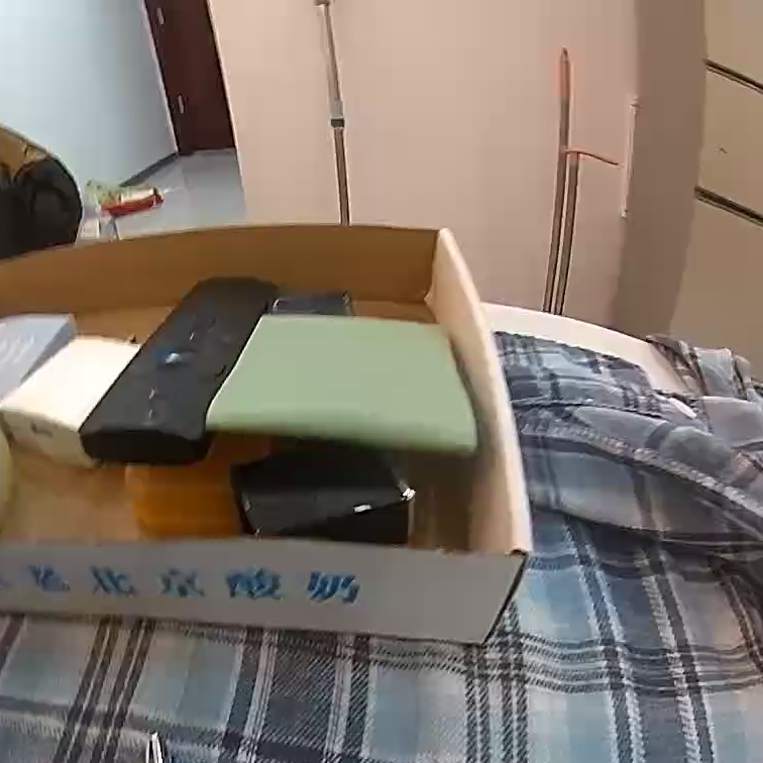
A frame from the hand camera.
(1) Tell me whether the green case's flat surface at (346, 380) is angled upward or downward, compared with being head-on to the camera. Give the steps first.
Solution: Normal (right, down, forward): [0.05, -0.92, -0.40]
Result: upward
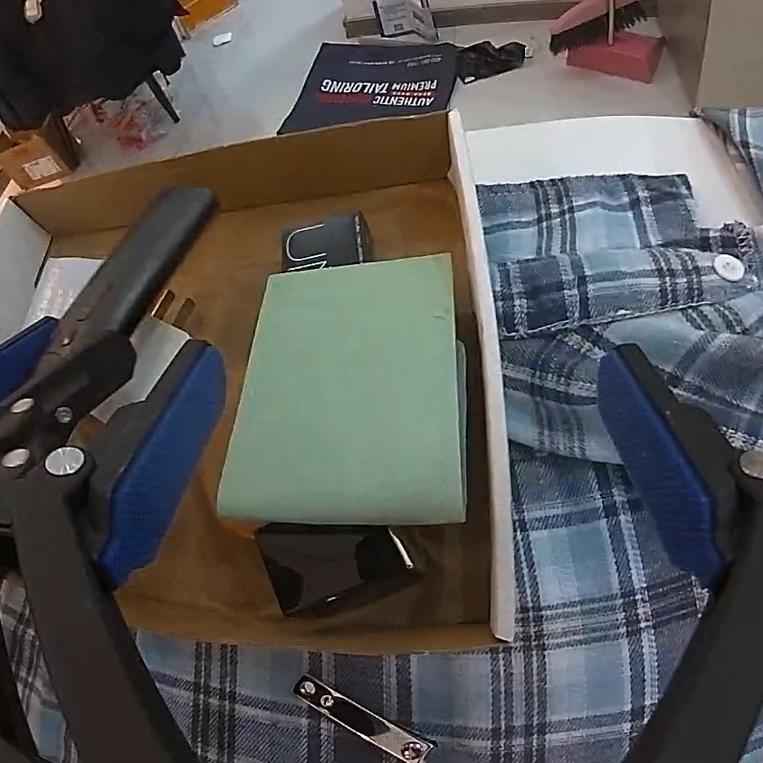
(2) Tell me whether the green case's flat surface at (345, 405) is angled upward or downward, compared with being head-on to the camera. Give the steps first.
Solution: Normal (right, down, forward): [-0.23, -0.51, -0.83]
Result: upward
